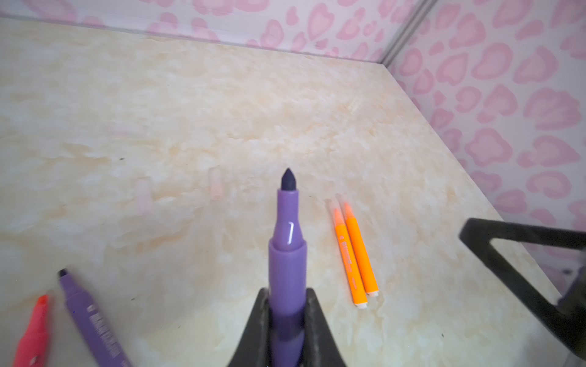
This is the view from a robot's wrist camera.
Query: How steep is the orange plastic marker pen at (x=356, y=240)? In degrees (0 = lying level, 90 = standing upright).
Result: 2 degrees
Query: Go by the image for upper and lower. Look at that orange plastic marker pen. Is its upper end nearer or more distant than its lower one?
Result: more distant
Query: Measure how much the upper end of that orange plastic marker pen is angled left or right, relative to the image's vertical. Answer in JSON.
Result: {"direction": "left", "degrees": 17}
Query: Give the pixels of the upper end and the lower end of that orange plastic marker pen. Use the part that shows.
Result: (x=342, y=192) and (x=373, y=296)
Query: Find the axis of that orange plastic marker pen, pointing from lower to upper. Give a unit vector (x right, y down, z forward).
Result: (-0.16, -0.85, 0.50)
